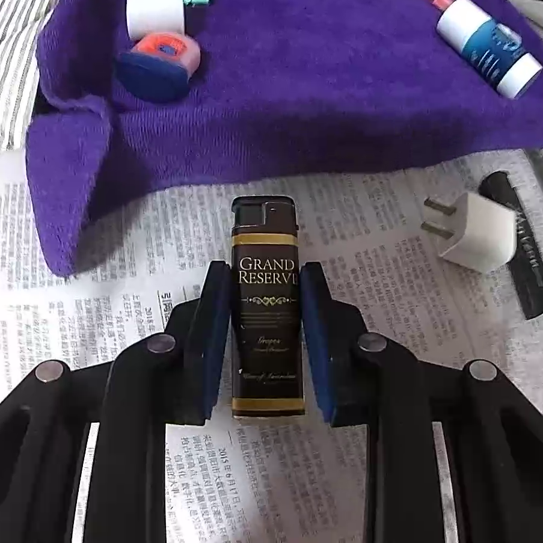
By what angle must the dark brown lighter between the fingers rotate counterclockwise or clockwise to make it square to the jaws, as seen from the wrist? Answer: Turn it 2° clockwise
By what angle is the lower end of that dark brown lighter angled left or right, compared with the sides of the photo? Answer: 2° right
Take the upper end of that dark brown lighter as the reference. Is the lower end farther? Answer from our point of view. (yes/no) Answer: No
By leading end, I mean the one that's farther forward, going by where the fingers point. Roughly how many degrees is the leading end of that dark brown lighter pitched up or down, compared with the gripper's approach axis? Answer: 47° up
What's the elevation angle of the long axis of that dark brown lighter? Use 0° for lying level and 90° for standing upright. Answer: 3°
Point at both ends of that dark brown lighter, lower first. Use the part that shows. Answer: (269, 416) and (262, 196)
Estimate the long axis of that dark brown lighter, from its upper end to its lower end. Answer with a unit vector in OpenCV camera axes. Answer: [0.04, 0.97, -0.23]
